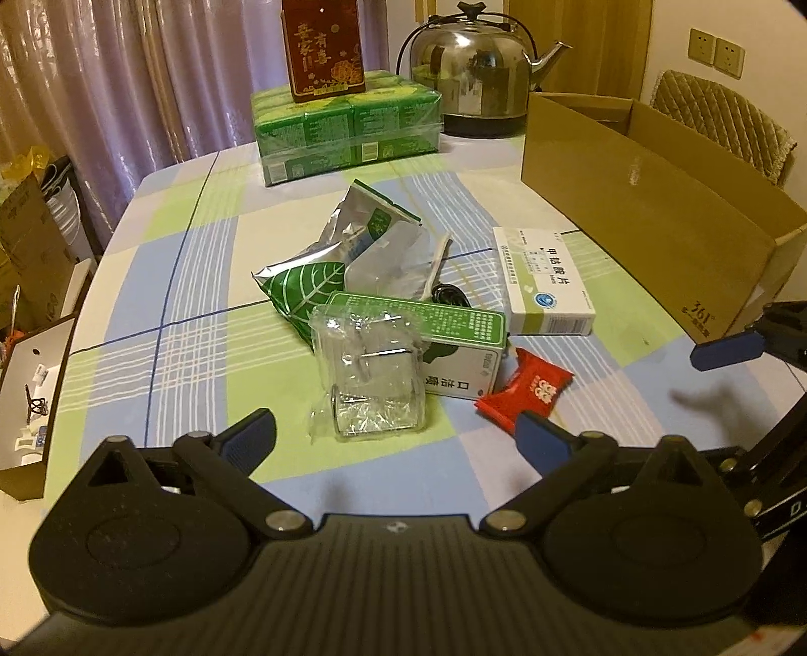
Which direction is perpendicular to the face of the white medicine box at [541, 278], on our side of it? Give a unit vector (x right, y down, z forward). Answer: x=-0.04, y=-0.67, z=-0.74
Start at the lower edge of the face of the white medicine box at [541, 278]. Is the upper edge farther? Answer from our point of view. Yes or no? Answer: Yes
